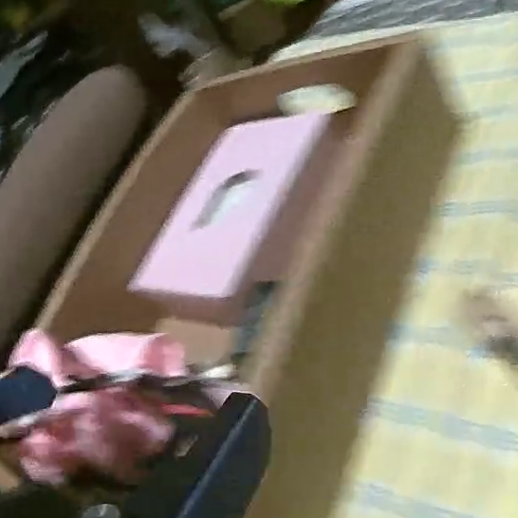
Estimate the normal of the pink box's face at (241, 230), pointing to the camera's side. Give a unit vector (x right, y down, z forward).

x=-0.56, y=-0.57, z=-0.60

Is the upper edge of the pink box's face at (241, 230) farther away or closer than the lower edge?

farther away

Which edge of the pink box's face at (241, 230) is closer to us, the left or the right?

the right edge

